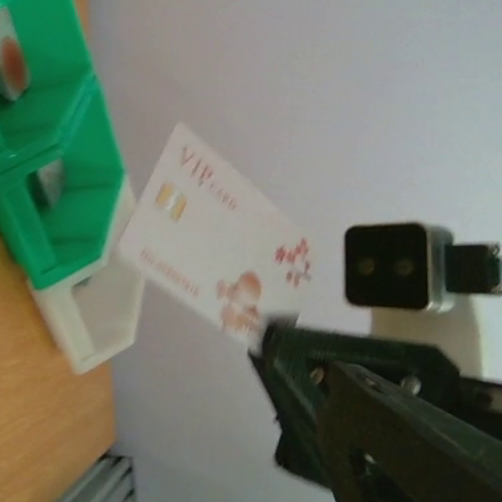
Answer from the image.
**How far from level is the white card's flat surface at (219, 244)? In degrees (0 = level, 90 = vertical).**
40 deg

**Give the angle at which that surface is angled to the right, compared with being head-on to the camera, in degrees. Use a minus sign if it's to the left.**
44

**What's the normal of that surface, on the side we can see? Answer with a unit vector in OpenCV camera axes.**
x=0.73, y=-0.04, z=-0.69

